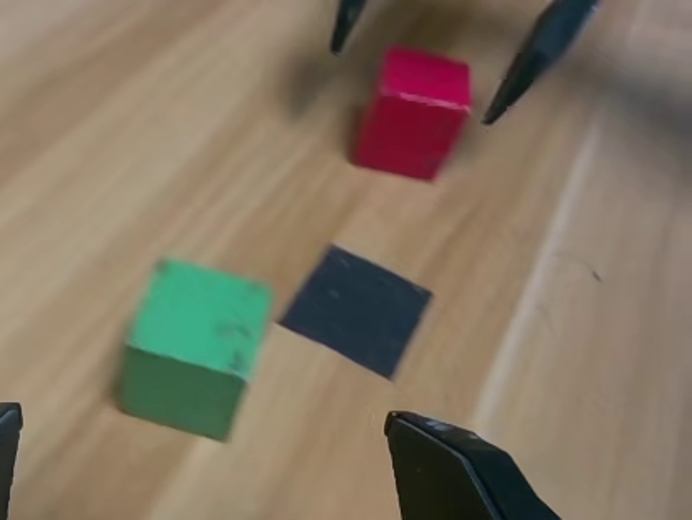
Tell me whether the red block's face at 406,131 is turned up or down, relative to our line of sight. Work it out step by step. Normal (right, down, forward): x=-0.09, y=0.68, z=-0.73
Result: down
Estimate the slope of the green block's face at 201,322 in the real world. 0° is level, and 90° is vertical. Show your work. Normal (right, down, forward): x=0.27, y=-0.69, z=-0.67
Up: x=0.27, y=-0.70, z=-0.66
Result: 1°
